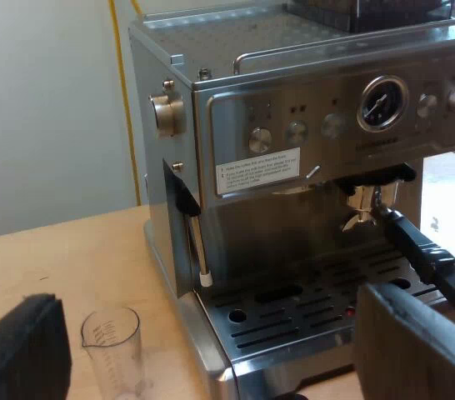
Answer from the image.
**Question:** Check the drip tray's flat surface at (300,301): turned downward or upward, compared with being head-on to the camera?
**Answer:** Up

